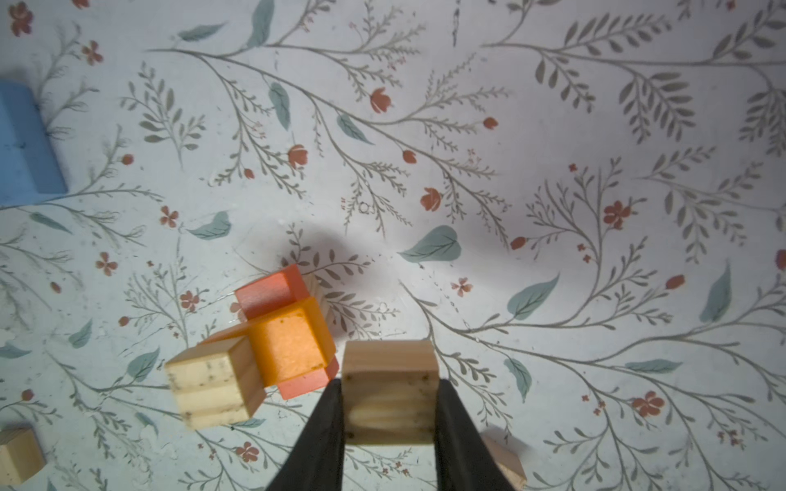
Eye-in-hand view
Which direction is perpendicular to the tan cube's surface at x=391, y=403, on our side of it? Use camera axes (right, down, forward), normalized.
x=0.02, y=0.08, z=-1.00
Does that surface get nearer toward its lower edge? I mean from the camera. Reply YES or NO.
NO
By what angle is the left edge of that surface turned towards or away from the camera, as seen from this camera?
1° towards the camera.
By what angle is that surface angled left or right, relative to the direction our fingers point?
0°.
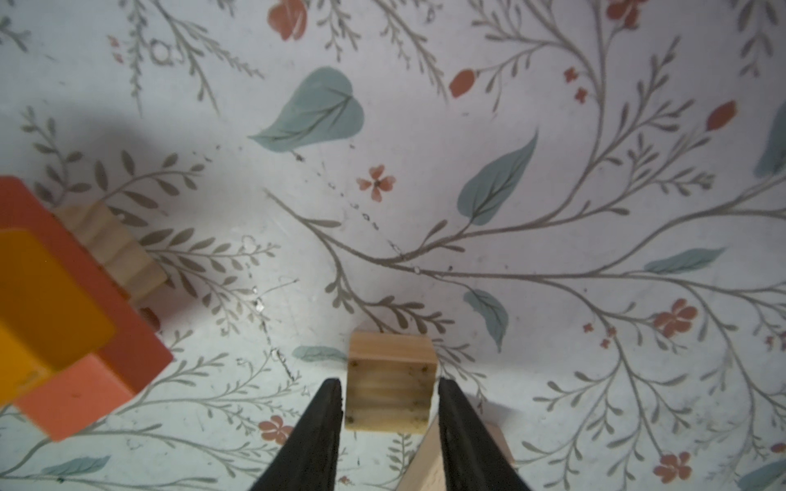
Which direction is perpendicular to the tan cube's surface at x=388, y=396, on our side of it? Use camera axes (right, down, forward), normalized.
x=0.07, y=0.30, z=-0.95
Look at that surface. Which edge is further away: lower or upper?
The lower edge.
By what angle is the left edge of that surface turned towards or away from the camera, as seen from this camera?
5° towards the camera.
